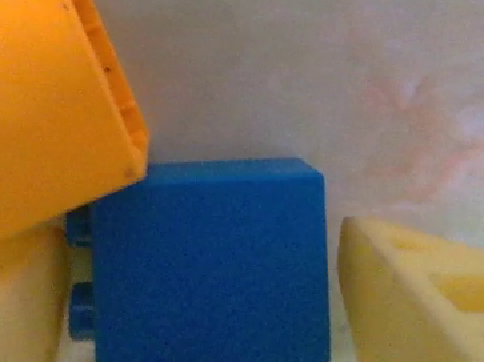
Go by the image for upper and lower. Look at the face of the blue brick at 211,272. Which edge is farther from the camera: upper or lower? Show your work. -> Normal (right, down, forward): (0.12, 0.22, -0.97)
Result: Lower
